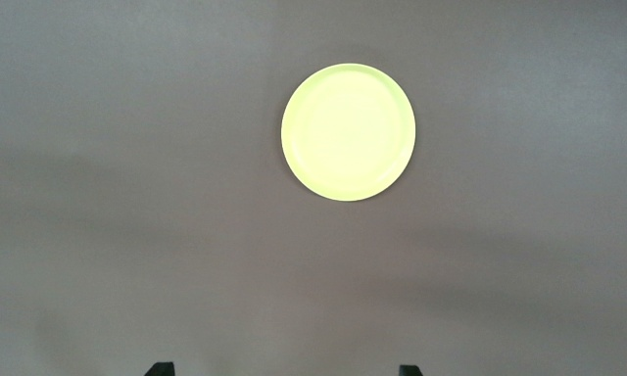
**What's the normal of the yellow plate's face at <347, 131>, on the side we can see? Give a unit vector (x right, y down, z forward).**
[-0.07, 0.19, -0.98]

